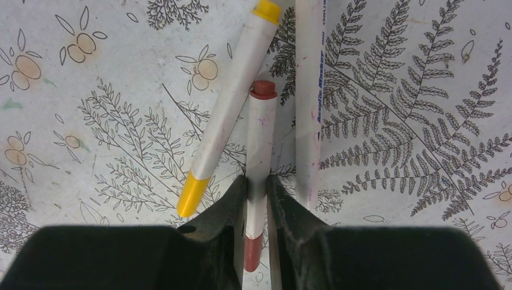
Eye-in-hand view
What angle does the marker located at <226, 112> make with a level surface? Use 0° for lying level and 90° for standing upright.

1°

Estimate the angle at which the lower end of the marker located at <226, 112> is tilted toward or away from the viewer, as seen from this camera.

24° away from the viewer

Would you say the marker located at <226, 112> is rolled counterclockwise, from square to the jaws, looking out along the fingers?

No

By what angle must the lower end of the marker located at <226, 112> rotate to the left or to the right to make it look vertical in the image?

Turn it 23° to the right

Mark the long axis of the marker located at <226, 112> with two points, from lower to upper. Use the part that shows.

<182, 216> and <273, 2>

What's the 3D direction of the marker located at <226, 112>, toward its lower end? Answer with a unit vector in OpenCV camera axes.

x=-0.41, y=0.82, z=0.40

